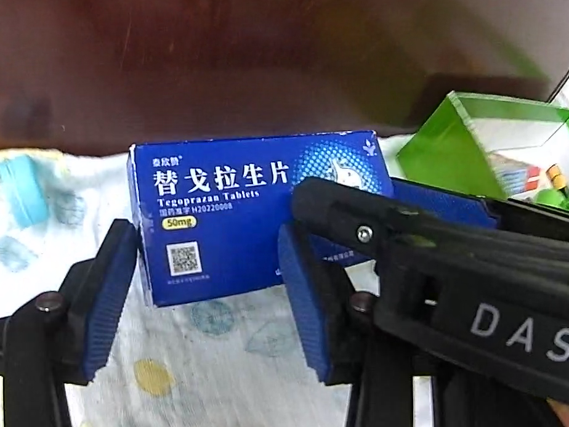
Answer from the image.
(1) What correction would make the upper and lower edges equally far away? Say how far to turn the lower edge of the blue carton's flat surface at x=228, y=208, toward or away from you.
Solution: Turn it 1 degree away from me
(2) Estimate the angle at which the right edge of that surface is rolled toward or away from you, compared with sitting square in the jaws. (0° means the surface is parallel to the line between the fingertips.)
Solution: 14 degrees away from me
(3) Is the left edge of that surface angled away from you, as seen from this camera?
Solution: Nope
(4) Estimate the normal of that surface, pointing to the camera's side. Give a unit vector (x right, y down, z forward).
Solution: (0.43, 0.00, -0.90)
